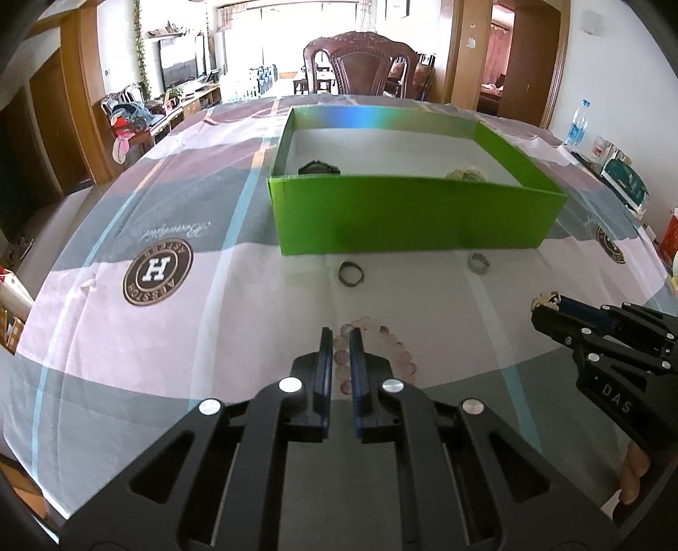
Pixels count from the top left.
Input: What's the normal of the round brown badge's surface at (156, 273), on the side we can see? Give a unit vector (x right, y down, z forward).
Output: [0.02, -0.64, -0.77]
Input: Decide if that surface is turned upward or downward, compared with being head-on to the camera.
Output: Up
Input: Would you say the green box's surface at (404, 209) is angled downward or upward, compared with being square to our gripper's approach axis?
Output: Down
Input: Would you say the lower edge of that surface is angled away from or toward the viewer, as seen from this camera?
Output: Away
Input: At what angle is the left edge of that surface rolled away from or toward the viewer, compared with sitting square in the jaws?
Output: 5 degrees toward
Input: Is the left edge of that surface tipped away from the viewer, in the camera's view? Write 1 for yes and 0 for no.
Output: 0
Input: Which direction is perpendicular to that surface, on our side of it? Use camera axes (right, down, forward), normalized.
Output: [0.08, 0.78, -0.62]
